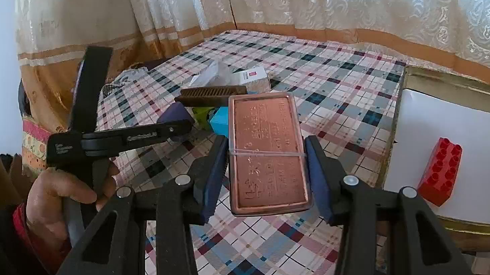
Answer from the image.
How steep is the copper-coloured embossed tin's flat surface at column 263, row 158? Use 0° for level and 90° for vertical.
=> 21 degrees
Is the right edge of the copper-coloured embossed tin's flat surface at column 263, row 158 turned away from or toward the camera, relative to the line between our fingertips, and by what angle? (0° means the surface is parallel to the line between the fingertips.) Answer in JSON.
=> {"direction": "toward", "degrees": 1}
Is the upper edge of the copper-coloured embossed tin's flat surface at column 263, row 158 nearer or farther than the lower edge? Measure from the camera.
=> Farther
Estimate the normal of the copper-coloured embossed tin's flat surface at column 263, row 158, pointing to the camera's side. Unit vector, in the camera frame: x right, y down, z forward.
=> (-0.09, -0.42, -0.90)
